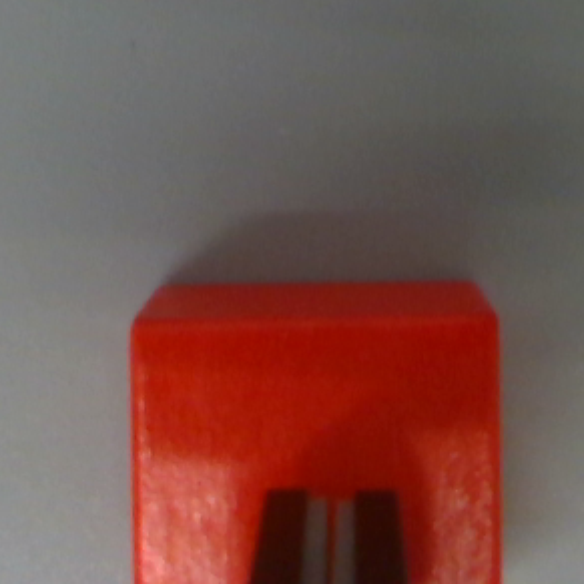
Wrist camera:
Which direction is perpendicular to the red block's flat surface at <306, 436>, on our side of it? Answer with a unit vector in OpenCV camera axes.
[0.01, 0.19, -0.98]
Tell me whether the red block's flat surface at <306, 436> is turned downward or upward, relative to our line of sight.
Down.
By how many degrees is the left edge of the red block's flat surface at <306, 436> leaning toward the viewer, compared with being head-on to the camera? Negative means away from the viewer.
2
